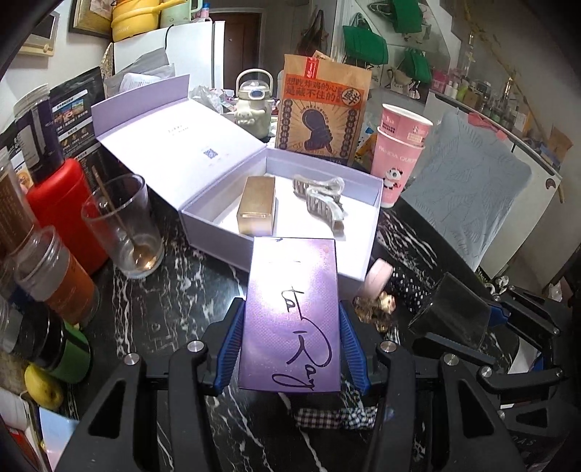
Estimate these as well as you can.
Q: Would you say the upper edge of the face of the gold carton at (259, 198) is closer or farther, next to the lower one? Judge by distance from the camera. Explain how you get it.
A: Normal (right, down, forward): (0.06, -0.71, -0.70)
Result: Farther.
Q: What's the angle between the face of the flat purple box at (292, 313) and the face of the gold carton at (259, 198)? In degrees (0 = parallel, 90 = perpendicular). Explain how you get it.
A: Normal (right, down, forward): (0.03, -0.56, -0.83)
Other normal: (0.06, -0.71, -0.70)
Result: 11 degrees.
